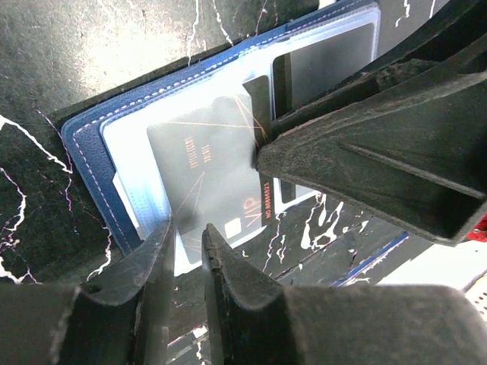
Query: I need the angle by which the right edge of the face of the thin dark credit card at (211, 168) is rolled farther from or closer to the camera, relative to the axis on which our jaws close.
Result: 28 degrees farther from the camera
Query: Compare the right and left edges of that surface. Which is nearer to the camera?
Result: the left edge
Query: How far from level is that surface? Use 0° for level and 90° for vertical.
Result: 3 degrees
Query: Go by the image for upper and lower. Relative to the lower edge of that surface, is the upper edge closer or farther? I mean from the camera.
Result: closer
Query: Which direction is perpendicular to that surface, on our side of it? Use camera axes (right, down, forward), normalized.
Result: x=0.58, y=0.43, z=-0.69
